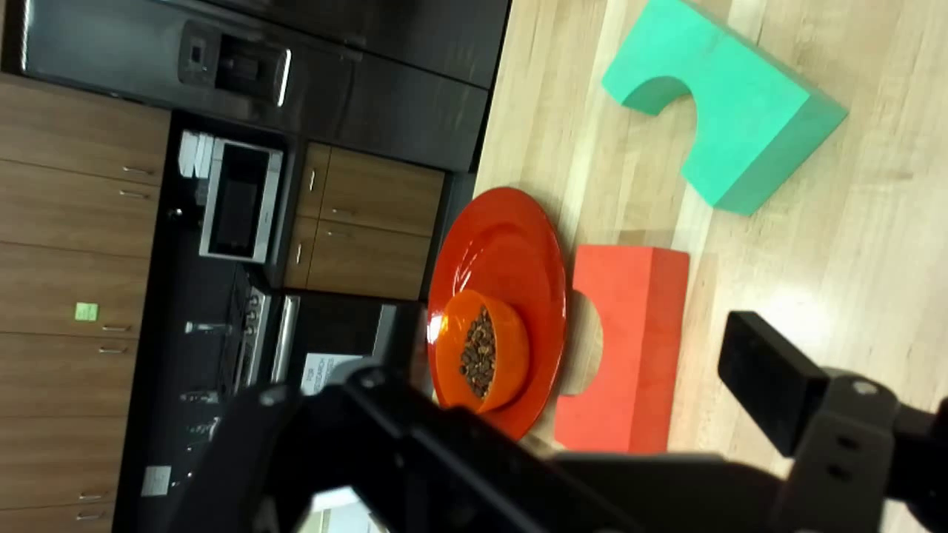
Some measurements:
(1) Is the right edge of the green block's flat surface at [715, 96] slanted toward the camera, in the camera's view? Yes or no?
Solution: yes
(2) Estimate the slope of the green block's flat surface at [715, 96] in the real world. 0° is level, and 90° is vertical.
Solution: 2°
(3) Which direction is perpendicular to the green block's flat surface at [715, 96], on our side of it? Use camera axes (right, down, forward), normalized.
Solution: x=-0.87, y=-0.05, z=-0.49
